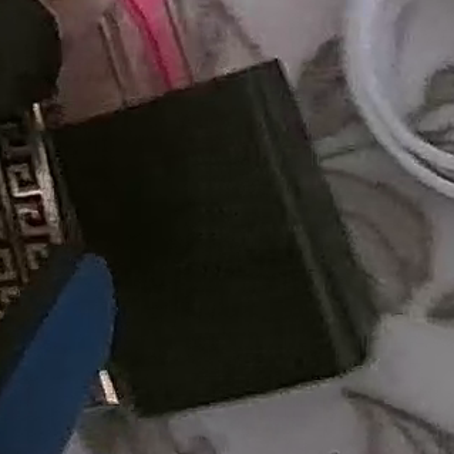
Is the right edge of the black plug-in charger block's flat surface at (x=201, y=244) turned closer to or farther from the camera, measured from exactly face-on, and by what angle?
closer by 24 degrees

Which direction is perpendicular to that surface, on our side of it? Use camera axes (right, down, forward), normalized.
x=-0.38, y=0.10, z=-0.92

